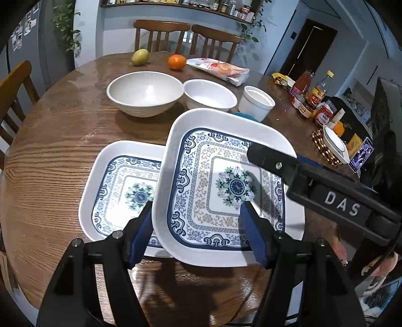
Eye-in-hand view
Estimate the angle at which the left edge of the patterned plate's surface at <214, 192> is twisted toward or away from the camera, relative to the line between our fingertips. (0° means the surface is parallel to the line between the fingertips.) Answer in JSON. {"direction": "toward", "degrees": 14}
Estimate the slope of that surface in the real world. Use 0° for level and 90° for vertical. 12 degrees
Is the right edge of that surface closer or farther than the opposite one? Farther
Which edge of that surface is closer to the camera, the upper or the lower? The lower edge
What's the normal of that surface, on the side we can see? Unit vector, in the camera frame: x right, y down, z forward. [0.25, -0.39, -0.89]
